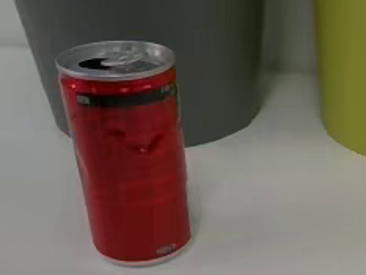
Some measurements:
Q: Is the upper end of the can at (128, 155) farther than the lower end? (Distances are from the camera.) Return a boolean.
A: False
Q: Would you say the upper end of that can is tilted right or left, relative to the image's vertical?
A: Left.
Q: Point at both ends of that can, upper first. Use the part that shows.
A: (110, 41) and (146, 264)
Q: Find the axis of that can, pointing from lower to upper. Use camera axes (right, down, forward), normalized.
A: [-0.08, -0.91, -0.41]
